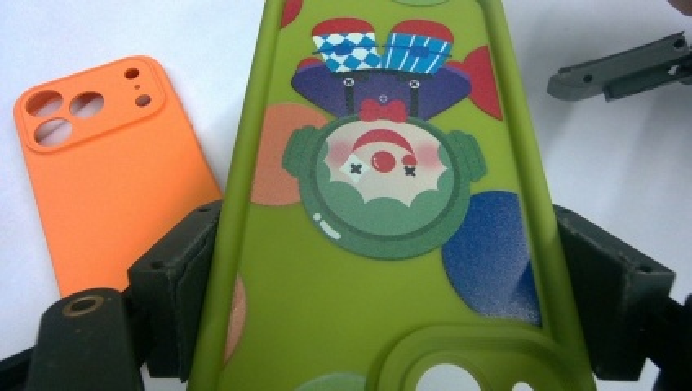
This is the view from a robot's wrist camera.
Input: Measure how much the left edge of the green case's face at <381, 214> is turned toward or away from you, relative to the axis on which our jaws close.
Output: 1° toward
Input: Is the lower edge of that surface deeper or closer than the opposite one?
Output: closer
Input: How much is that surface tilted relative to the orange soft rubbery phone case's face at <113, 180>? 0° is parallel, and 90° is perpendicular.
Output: 4°
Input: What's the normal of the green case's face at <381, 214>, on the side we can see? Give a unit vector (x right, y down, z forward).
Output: [0.02, -0.39, -0.92]
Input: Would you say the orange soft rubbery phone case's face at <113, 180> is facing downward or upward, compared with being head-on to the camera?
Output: up
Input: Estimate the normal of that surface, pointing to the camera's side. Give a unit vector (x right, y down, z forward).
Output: [0.09, -0.37, -0.93]
